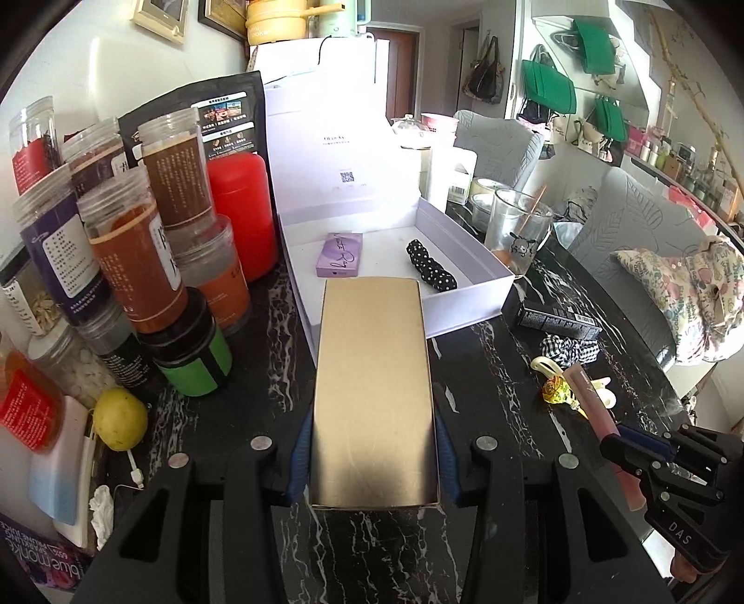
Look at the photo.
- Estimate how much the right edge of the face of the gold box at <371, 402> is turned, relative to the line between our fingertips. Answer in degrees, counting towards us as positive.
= -2
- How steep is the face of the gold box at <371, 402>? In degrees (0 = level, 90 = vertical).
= 12 deg
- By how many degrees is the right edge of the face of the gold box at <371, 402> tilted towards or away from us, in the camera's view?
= away by 3 deg
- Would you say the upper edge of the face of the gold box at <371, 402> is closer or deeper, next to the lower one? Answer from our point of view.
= deeper
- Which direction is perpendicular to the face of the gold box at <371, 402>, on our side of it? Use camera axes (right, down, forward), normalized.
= (0.05, -0.57, -0.82)
